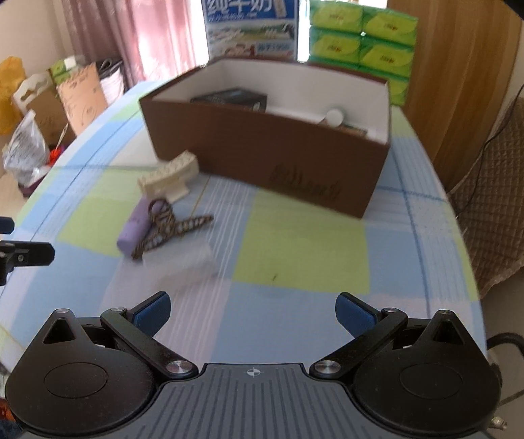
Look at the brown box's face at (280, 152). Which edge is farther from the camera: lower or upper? lower
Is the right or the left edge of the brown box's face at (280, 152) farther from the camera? left
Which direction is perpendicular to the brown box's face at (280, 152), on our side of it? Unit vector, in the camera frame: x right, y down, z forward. [-0.41, 0.72, -0.56]
